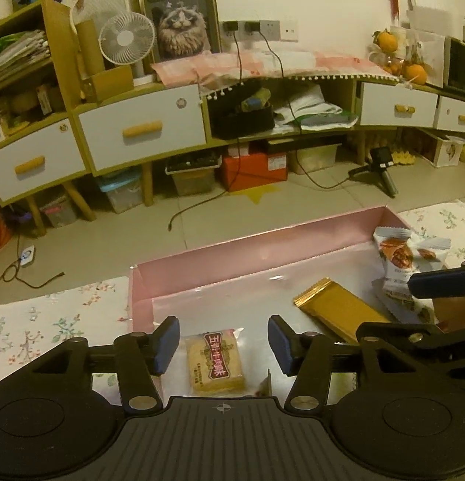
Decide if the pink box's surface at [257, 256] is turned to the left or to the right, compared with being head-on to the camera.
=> Right
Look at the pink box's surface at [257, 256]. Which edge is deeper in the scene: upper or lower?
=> Lower
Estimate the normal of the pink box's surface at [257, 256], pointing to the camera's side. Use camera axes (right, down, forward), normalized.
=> [0.26, 0.53, -0.81]
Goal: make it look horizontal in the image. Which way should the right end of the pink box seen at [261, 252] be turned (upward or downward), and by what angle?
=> Turn it down by 15°
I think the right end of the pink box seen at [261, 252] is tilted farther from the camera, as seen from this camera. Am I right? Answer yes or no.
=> Yes
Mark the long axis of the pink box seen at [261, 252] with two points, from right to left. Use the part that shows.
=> [402, 214] and [119, 290]
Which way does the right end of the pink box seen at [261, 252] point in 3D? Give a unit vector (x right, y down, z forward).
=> [0.96, -0.25, 0.15]
